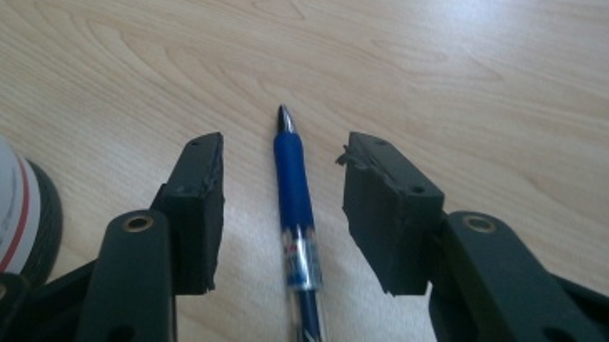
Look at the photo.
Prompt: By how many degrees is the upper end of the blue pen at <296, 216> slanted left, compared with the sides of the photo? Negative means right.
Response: 7

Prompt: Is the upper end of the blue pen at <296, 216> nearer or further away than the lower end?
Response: further away

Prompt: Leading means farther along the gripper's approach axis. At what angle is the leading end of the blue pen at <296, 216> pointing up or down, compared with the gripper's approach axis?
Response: 42 degrees up

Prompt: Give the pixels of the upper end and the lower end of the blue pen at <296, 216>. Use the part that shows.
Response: <282, 105> and <311, 341>

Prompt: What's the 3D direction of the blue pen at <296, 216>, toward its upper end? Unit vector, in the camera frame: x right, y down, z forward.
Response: [-0.12, -0.90, 0.42]

